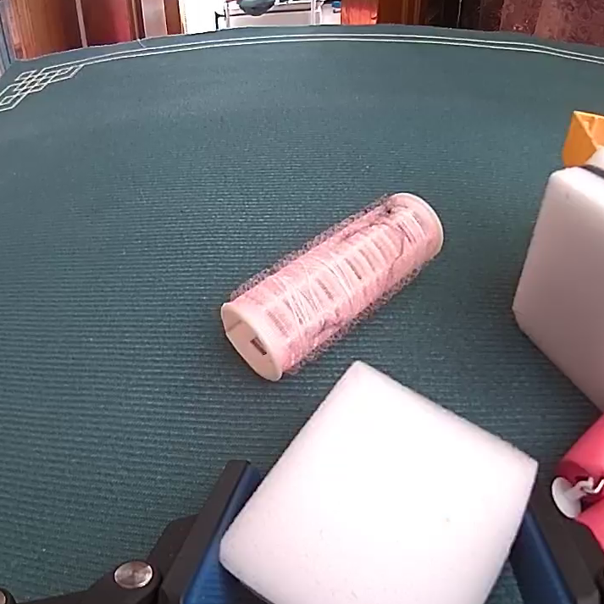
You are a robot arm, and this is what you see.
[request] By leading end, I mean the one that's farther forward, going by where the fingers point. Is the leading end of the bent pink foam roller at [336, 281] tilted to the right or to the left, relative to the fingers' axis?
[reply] Right.
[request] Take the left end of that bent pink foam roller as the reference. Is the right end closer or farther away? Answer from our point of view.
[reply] Farther away.
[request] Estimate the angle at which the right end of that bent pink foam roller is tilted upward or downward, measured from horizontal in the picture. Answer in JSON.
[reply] {"direction": "up", "degrees": 37}
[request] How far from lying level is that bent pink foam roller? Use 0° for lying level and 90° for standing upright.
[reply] 3°.
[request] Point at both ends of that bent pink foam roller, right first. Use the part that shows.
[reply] [433, 210] and [240, 354]
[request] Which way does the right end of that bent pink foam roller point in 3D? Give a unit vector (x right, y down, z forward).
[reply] x=0.74, y=-0.55, z=0.39
